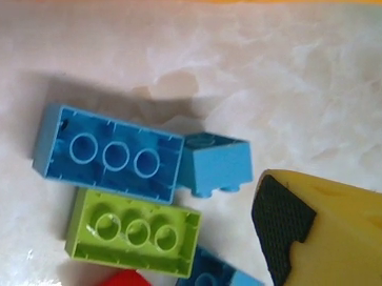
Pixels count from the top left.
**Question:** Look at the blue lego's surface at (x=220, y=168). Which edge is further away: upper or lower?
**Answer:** The lower edge.

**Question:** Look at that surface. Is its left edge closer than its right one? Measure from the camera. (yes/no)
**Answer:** Yes.

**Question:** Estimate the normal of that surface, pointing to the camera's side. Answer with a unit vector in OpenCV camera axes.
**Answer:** [0.58, 0.13, -0.80]

